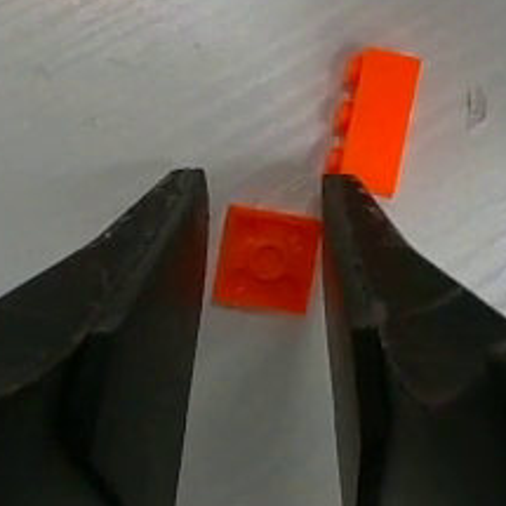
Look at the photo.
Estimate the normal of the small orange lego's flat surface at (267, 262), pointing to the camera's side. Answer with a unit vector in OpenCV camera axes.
x=0.04, y=0.09, z=-0.99
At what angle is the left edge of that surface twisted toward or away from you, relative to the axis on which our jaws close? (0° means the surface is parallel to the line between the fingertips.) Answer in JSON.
{"direction": "toward", "degrees": 6}
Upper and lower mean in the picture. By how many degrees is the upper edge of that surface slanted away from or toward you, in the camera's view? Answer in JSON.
{"direction": "toward", "degrees": 6}
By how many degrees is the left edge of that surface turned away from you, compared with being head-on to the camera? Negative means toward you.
-3
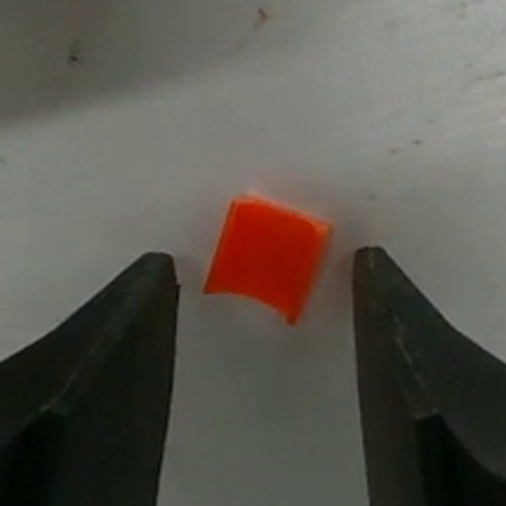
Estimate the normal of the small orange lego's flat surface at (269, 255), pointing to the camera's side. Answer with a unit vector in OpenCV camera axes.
x=-0.17, y=0.12, z=-0.98
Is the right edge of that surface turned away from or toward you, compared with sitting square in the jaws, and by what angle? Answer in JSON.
{"direction": "toward", "degrees": 7}
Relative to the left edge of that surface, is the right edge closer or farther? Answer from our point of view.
closer
